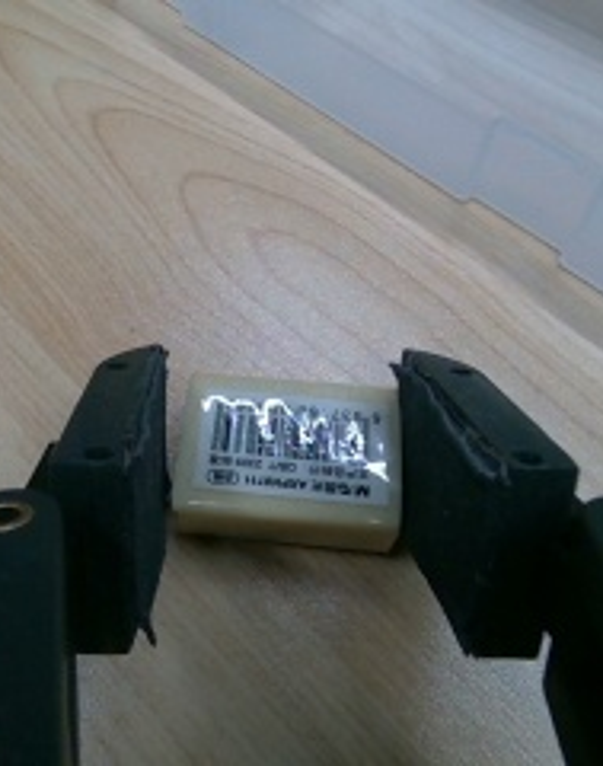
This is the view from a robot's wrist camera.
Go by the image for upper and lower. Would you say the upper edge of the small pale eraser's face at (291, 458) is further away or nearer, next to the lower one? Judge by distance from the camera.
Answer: further away
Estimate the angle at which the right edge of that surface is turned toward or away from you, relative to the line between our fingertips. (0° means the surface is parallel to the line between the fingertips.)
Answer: 0 deg
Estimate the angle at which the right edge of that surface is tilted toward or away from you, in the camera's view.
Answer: away by 5 deg
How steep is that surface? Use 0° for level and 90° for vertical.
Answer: 2 deg
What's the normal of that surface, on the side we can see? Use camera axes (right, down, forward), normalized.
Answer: x=0.10, y=-0.48, z=-0.87
